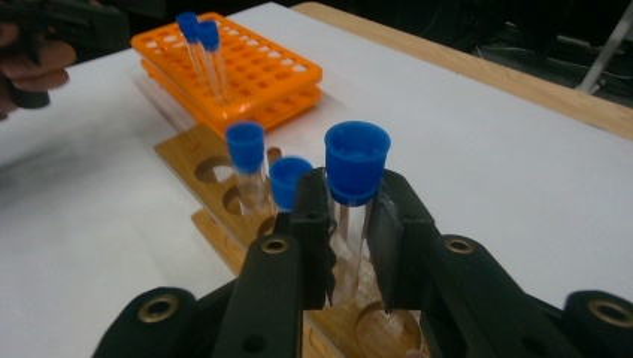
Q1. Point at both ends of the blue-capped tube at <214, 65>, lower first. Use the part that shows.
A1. <223, 105> and <205, 21>

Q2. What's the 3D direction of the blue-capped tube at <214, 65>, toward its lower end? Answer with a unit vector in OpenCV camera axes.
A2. x=-0.04, y=0.63, z=0.78

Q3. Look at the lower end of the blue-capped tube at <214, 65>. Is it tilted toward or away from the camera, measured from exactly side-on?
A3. Away from the camera.

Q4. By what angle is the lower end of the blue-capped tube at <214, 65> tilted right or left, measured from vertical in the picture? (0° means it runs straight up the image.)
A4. Right by 12°.

